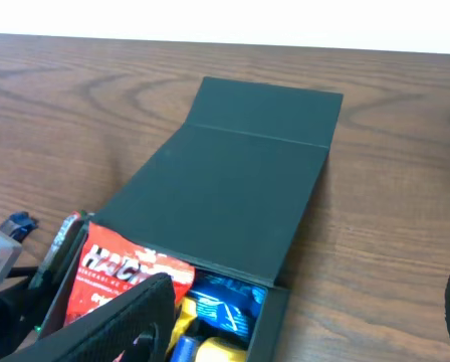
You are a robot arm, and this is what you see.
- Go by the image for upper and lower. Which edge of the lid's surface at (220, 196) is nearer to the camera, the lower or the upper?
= The lower edge
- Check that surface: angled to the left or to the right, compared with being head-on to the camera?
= Left
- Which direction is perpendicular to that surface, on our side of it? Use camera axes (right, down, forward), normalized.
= (-0.19, -0.71, -0.68)
